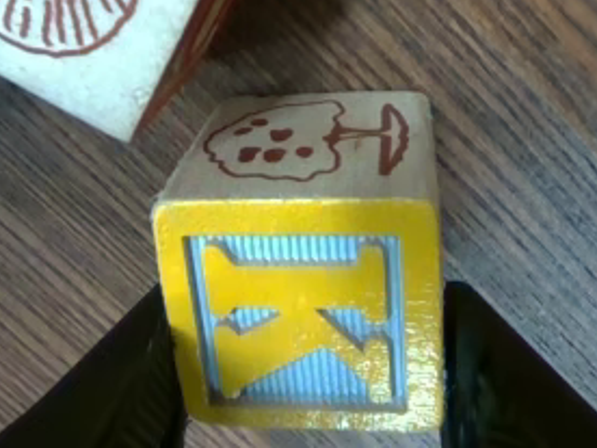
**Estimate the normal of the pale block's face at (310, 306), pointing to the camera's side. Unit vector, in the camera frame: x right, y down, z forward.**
(-0.14, 0.52, -0.84)

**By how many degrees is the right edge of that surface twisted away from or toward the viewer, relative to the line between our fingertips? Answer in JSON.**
{"direction": "toward", "degrees": 6}

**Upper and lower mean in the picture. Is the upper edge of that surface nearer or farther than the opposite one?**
nearer

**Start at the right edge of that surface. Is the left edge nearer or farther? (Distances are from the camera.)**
farther

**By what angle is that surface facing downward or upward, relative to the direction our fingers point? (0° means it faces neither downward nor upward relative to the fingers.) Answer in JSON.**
{"direction": "up", "degrees": 6}

